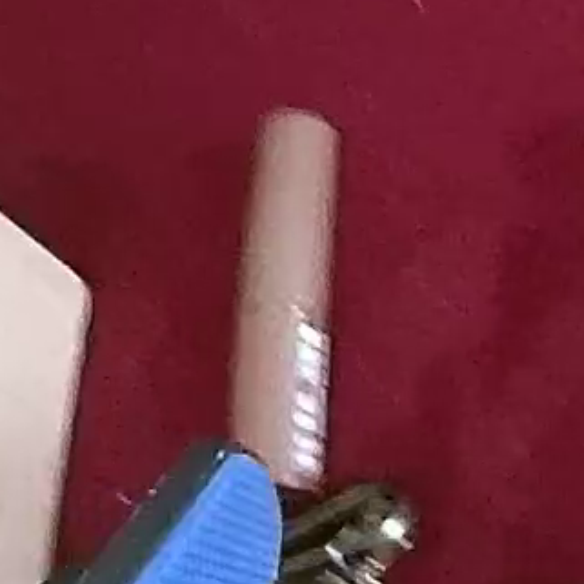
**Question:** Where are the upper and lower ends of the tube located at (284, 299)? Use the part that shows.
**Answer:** (302, 112) and (274, 487)

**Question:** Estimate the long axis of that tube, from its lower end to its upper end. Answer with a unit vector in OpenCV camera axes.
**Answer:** [0.08, -0.95, 0.31]

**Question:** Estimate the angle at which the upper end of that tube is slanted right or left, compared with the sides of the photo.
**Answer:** right by 4°

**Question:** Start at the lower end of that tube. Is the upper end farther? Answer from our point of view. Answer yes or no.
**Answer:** yes

